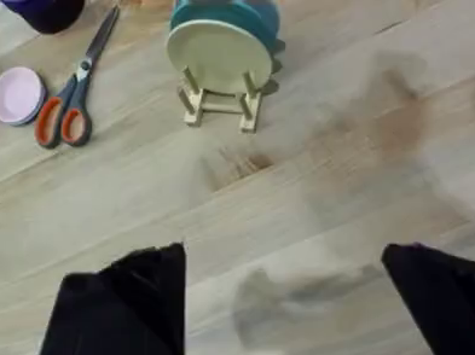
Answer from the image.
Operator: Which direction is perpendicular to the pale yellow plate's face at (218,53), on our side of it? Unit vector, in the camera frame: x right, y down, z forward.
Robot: [-0.21, 0.90, -0.39]
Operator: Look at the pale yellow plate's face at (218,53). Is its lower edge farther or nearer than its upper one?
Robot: farther
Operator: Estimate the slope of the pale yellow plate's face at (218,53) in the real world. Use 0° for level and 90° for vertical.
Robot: 80 deg
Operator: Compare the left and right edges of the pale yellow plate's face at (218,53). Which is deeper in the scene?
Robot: left
